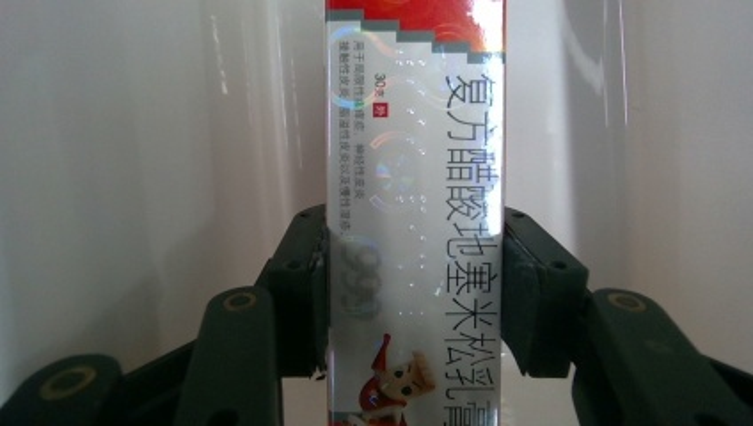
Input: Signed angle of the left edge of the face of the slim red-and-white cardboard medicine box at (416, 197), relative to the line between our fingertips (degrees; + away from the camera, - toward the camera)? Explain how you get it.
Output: Normal (right, down, forward): (-0.01, 0.03, -1.00)
Line between the fingertips: (1.00, 0.01, 0.01)
Result: 1
